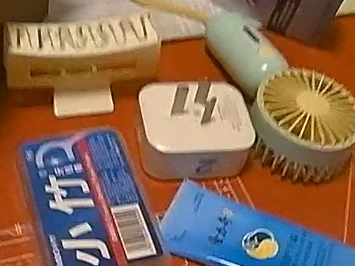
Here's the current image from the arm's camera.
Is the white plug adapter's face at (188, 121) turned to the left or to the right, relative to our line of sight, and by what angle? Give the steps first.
Normal (right, down, forward): x=0.14, y=-0.62, z=-0.77
Result: Right by 12 deg

